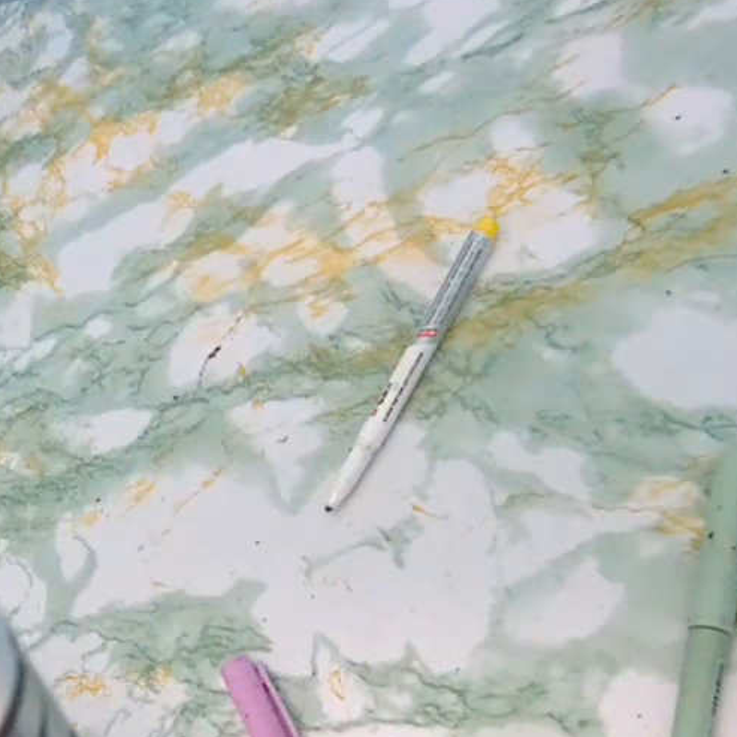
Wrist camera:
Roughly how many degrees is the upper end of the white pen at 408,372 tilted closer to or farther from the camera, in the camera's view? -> farther by 17°
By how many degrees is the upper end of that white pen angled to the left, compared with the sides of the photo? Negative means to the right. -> -29
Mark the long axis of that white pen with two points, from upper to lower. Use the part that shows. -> 494,219 and 330,512
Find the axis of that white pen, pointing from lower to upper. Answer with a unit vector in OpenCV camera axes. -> (0.48, -0.83, 0.27)
